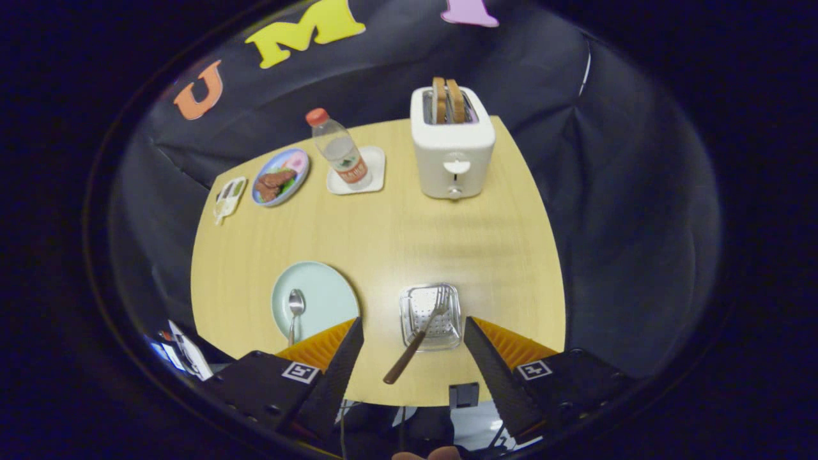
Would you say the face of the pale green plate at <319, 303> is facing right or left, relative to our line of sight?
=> Left.
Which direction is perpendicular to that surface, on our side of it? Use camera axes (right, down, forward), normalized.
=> (-0.11, -0.34, -0.94)
